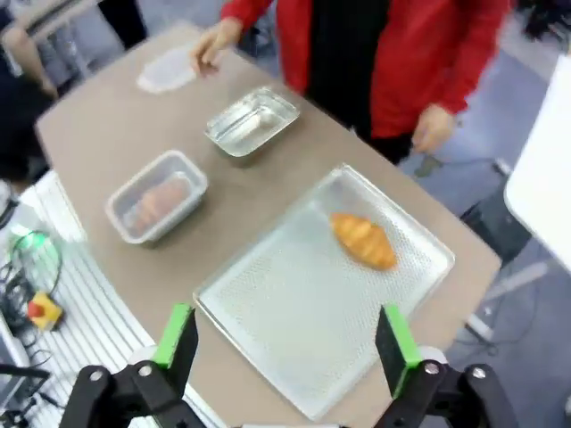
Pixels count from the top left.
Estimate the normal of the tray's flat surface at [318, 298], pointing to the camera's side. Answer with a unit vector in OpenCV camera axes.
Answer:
[-0.01, -0.43, -0.90]
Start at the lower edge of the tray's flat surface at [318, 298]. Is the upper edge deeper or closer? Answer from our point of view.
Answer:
Deeper.
